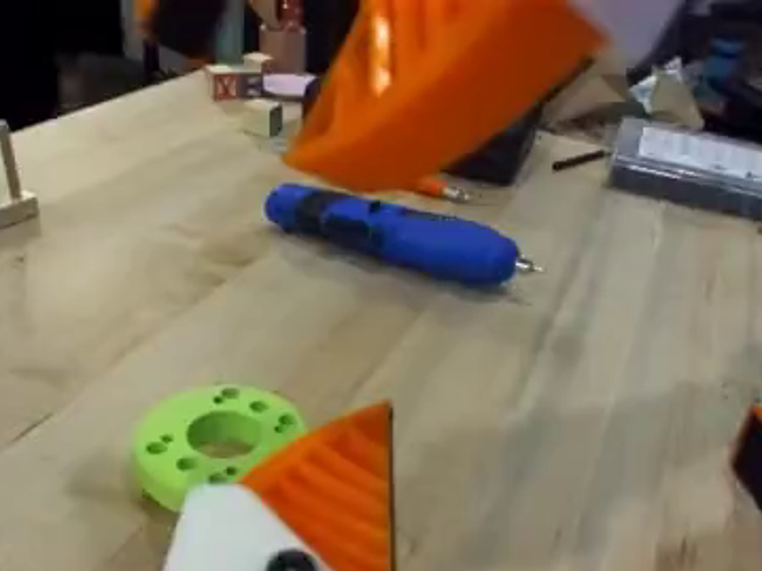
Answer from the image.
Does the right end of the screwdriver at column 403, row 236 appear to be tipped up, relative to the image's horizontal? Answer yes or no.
no
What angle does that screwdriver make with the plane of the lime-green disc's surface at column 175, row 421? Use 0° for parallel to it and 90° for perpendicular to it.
1 degree
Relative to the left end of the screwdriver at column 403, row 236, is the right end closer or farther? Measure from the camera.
closer
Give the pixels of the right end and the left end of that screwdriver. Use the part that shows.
column 539, row 271 and column 266, row 200
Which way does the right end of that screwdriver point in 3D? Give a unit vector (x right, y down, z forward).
x=0.91, y=0.25, z=-0.32
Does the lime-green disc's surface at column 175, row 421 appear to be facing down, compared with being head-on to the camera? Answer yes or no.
no
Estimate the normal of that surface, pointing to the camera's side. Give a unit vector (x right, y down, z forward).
x=0.10, y=-0.88, z=-0.47
